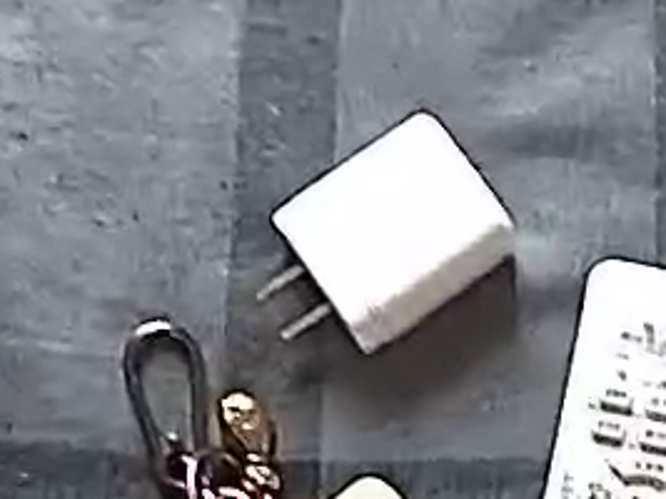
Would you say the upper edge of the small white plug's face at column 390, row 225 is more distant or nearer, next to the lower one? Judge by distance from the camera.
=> more distant
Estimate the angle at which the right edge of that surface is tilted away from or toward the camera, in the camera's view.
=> 4 deg toward
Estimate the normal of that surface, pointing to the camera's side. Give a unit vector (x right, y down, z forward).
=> [-0.11, -0.29, -0.95]
